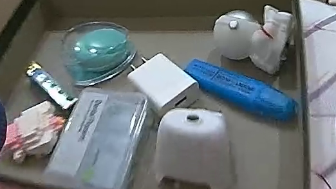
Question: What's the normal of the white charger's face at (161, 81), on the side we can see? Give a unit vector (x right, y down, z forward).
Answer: [-0.16, -0.63, -0.76]

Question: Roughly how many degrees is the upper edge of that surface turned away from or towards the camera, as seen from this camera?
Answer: away from the camera by 41°

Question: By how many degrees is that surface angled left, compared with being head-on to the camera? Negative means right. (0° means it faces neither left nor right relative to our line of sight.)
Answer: 13

